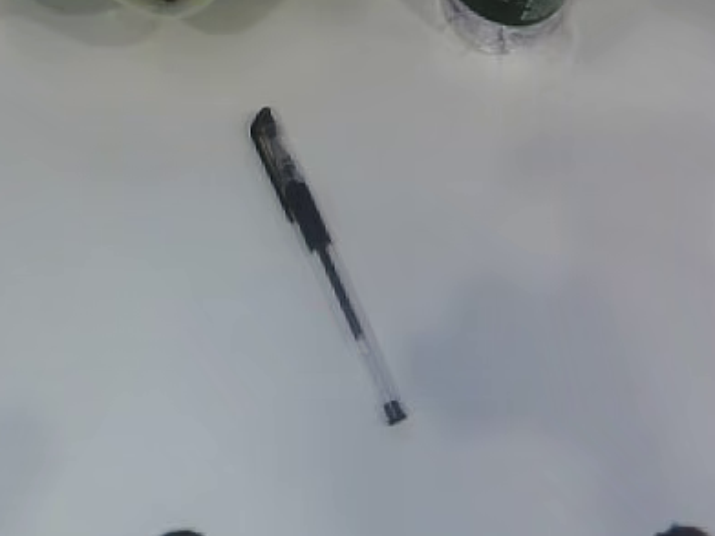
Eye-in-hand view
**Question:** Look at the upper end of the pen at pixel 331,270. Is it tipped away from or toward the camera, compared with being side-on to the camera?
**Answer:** away from the camera

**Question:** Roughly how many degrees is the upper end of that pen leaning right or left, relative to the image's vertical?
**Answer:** left by 26 deg

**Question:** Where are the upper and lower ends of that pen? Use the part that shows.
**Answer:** 254,112 and 403,420

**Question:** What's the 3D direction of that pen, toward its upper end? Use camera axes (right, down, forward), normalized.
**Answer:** x=-0.43, y=-0.88, z=0.23

